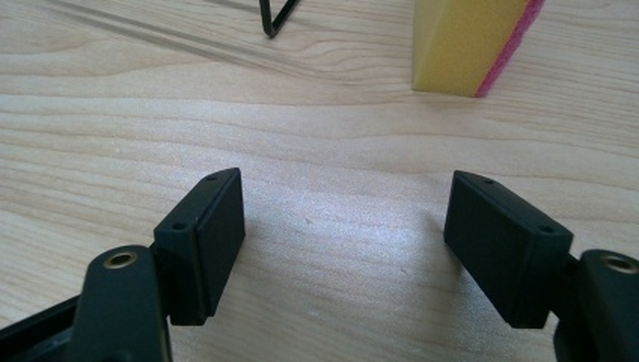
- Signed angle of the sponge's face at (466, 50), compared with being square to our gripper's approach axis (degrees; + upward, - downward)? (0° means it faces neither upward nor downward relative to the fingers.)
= -45
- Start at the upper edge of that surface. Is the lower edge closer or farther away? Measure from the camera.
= Farther away
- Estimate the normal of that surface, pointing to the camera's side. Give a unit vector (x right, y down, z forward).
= [-0.14, 0.88, -0.45]
